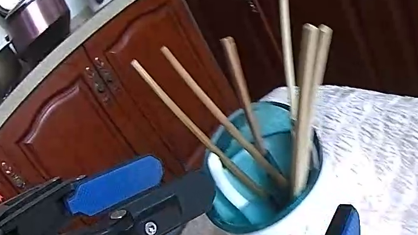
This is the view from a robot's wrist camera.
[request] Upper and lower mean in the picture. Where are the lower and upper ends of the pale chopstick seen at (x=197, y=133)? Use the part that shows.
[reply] (x=269, y=201) and (x=132, y=60)
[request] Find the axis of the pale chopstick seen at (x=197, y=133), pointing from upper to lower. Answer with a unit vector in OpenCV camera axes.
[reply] x=0.67, y=0.68, z=0.31
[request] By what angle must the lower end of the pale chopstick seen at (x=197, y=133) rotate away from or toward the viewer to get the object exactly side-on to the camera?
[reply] Turn it 19 deg toward the viewer.
